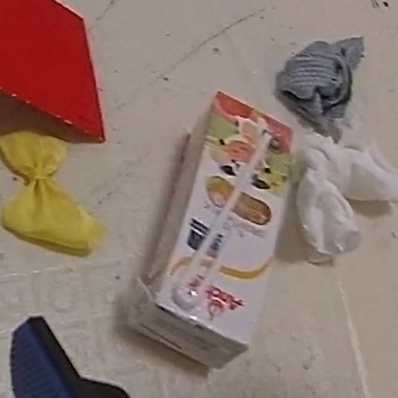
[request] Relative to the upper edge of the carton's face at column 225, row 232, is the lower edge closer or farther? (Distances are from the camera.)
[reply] Closer.
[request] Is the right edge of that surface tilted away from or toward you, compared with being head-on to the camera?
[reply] Away from me.
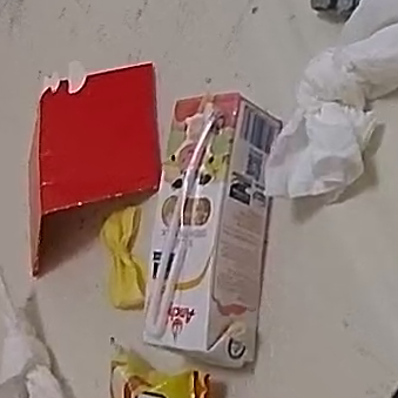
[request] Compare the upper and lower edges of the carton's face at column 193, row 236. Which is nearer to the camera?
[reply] The lower edge.
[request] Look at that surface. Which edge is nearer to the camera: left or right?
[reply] The right edge.
